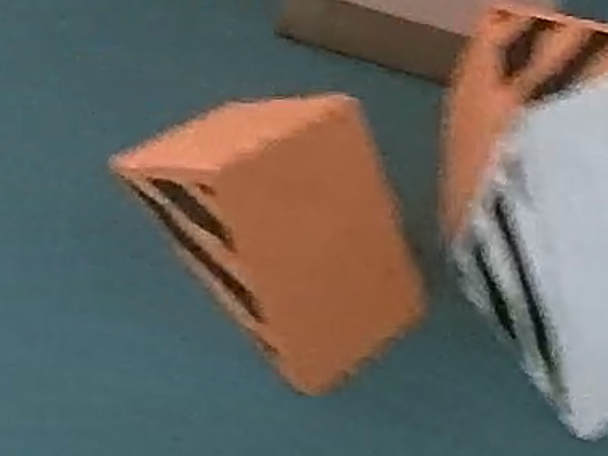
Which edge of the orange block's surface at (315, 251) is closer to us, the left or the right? left
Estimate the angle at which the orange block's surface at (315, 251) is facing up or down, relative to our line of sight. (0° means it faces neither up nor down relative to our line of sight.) 12° down
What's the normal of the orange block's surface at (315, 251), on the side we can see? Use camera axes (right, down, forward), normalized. (0.56, 0.15, -0.82)
